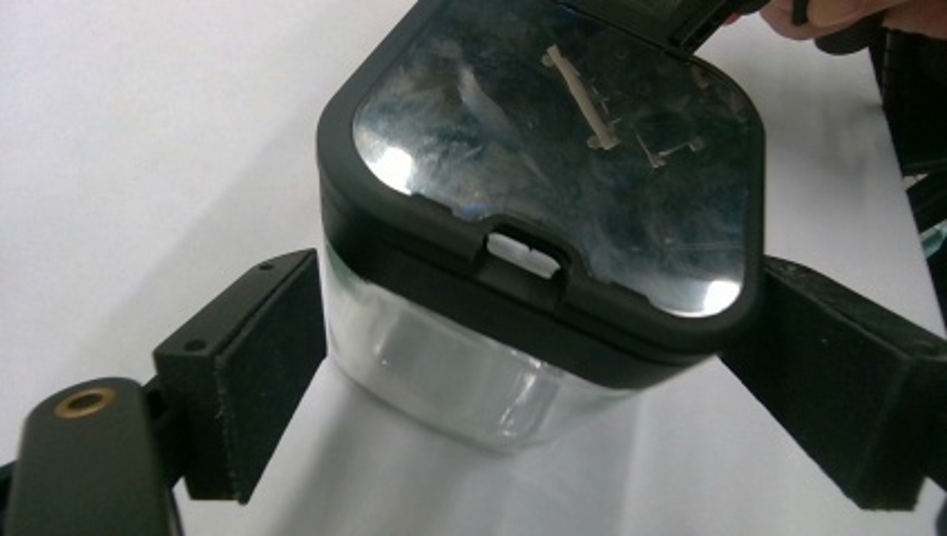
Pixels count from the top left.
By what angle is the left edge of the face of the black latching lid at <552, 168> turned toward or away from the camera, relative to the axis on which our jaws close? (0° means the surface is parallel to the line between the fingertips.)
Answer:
toward by 13°
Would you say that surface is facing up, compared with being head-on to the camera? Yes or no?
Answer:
yes
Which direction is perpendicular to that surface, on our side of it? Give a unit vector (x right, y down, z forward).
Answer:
(0.22, -0.51, -0.83)
